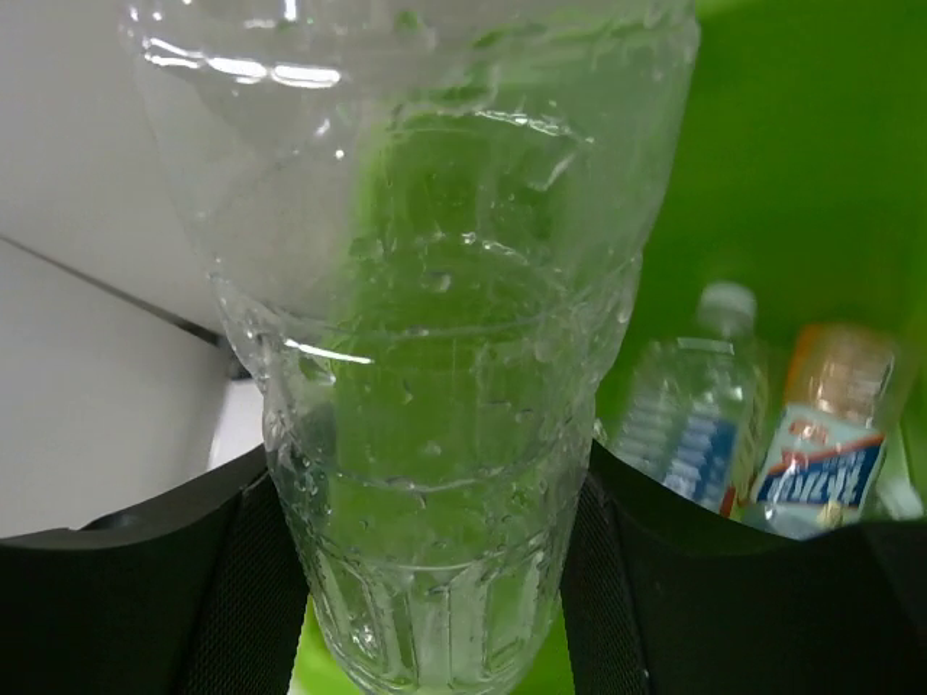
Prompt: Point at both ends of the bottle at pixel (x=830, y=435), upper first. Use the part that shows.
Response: (x=863, y=327) and (x=797, y=542)

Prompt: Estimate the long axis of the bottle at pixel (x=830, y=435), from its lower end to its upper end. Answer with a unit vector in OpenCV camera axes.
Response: (0.45, -0.85, 0.28)

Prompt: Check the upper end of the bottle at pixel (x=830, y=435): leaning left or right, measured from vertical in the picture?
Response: right

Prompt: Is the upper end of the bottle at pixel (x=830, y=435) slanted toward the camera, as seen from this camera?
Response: no

